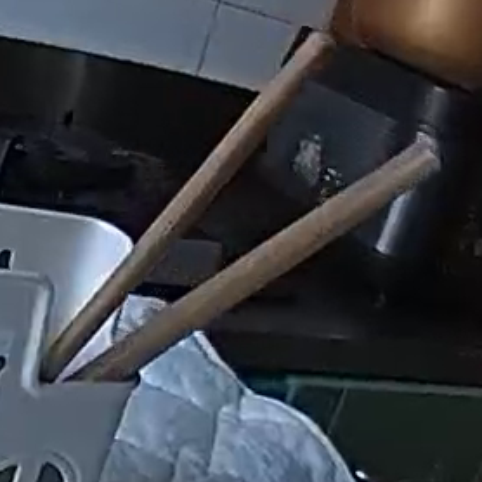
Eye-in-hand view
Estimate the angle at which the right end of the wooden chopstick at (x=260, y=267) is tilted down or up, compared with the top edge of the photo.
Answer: up by 33°
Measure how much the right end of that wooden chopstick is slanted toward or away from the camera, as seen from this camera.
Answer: toward by 13°
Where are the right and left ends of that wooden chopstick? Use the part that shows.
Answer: (x=438, y=150) and (x=81, y=386)
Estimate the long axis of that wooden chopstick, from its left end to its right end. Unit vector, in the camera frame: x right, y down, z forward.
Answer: x=0.81, y=-0.55, z=-0.21
